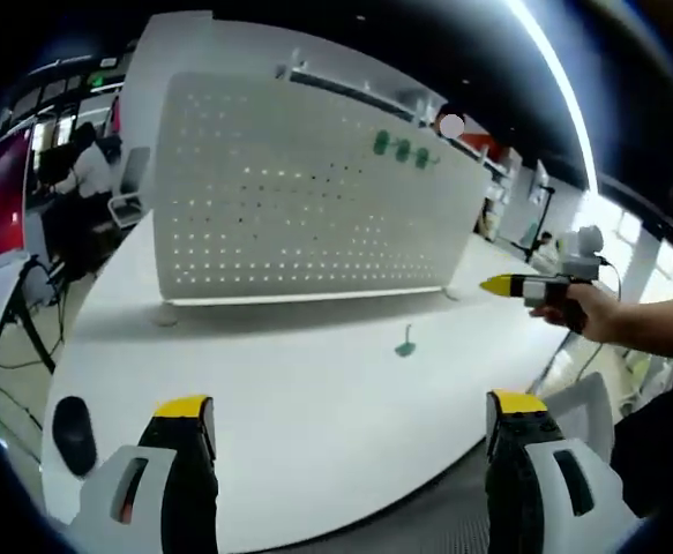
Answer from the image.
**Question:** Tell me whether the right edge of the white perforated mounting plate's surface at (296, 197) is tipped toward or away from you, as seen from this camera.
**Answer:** away

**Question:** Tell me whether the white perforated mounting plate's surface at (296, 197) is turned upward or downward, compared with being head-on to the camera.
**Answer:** down

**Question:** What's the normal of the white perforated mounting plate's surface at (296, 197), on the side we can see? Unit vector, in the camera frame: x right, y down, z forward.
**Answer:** [0.41, 0.51, -0.76]

